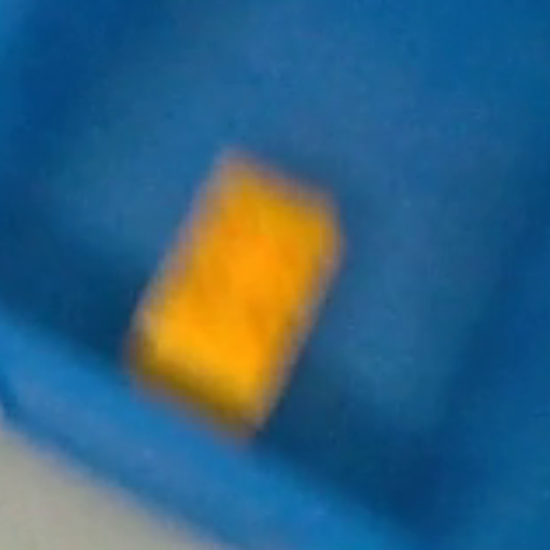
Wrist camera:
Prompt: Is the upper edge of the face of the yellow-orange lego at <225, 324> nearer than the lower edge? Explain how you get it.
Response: Normal (right, down, forward): x=0.13, y=-0.36, z=-0.92
Result: no

